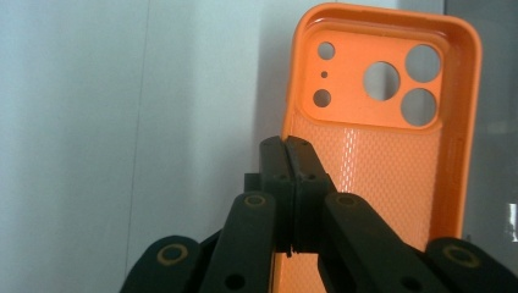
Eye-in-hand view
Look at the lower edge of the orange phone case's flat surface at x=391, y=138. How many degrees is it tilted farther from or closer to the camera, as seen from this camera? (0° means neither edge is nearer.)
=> 4 degrees farther.
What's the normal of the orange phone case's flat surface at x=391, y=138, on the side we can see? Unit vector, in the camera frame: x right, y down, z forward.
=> x=-0.05, y=0.09, z=-1.00
